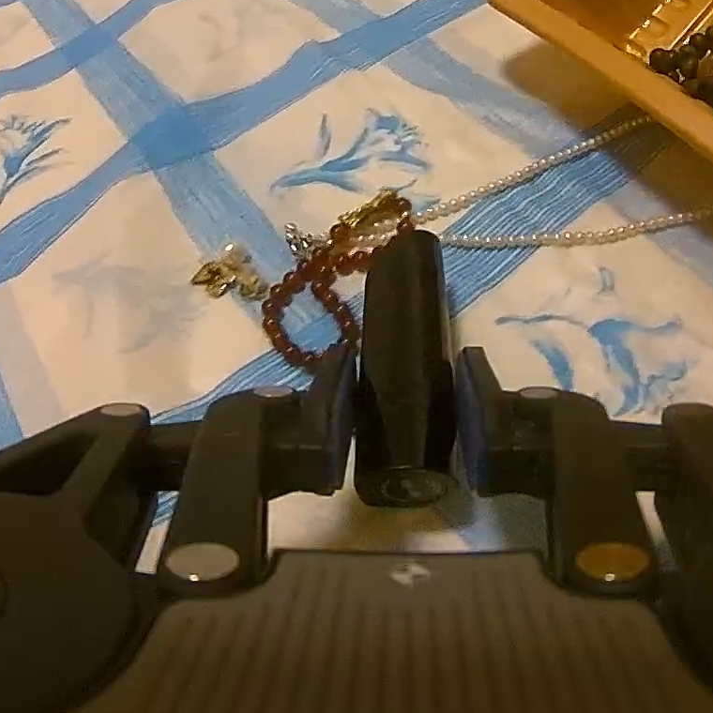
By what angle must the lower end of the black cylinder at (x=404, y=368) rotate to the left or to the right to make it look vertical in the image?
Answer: Turn it 2° to the right.
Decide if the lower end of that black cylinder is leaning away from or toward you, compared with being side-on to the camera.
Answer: Toward me.
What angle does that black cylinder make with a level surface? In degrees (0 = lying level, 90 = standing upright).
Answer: 12°.
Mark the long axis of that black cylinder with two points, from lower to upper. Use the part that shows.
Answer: (x=400, y=507) and (x=408, y=229)
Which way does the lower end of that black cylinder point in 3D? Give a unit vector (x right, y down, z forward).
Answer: [-0.07, 0.73, -0.68]
